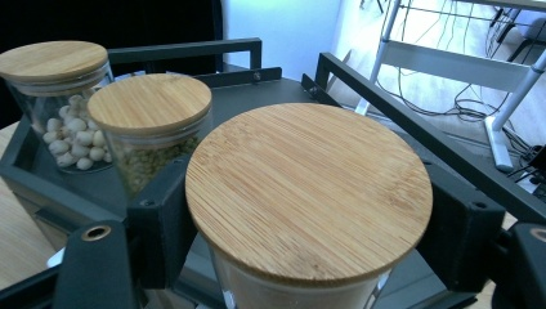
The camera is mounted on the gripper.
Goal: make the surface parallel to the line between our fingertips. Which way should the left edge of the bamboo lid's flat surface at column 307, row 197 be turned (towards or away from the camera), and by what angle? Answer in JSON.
{"turn": "towards", "degrees": 2}
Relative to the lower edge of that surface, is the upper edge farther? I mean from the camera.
yes
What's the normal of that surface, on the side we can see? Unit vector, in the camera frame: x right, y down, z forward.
(-0.02, -0.73, -0.68)
